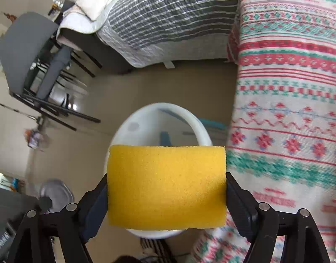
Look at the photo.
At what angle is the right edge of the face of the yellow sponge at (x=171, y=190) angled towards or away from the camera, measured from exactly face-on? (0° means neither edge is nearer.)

3° away

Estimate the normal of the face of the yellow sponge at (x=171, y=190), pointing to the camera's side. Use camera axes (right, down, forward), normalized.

x=0.04, y=-0.27, z=-0.96

